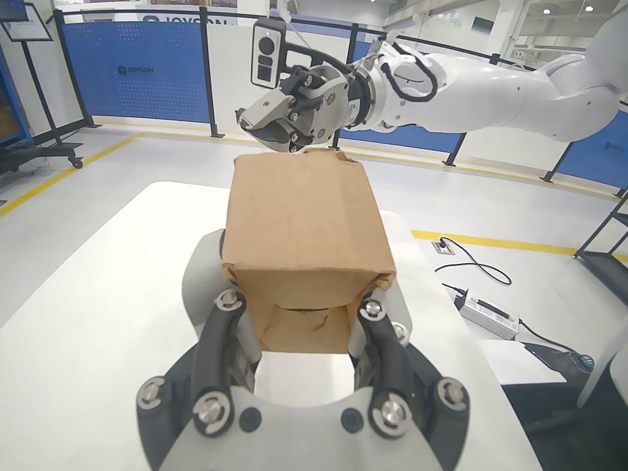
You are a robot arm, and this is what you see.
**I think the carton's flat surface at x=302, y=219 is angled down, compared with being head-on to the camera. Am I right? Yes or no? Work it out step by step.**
Normal (right, down, forward): x=0.09, y=-0.60, z=-0.80
Result: no

